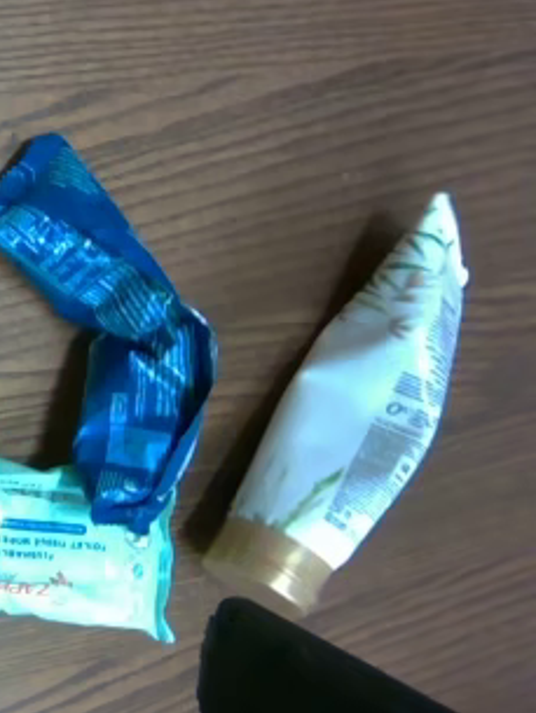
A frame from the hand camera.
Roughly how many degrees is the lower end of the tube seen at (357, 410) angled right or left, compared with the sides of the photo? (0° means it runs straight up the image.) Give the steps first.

Ends: lower (259, 598); upper (468, 199)
Result: left by 28°

